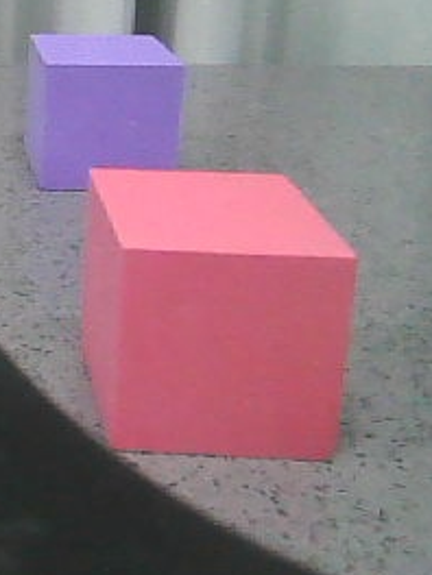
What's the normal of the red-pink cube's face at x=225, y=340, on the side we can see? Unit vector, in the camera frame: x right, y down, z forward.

[0.18, 0.45, -0.87]

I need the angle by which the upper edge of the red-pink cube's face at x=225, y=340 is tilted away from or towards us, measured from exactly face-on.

30 deg towards

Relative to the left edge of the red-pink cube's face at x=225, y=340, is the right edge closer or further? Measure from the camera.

further

